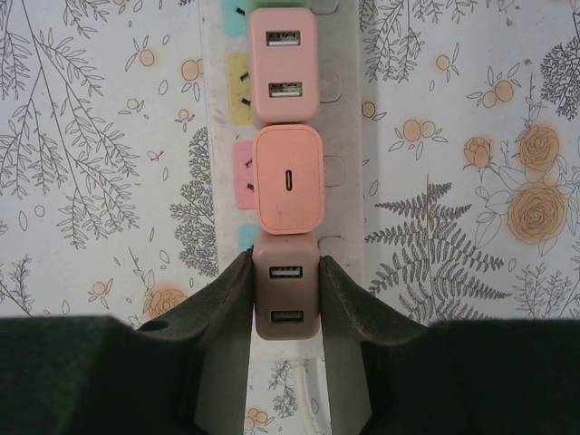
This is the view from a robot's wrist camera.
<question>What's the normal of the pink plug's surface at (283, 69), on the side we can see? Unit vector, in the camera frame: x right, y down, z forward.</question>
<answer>[0.07, 0.16, -0.98]</answer>
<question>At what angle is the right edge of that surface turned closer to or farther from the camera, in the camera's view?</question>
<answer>farther from the camera by 3 degrees</answer>
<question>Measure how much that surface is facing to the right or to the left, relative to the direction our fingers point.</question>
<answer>to the right by 6 degrees</answer>
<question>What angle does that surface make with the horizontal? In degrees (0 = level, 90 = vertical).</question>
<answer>1 degree</answer>
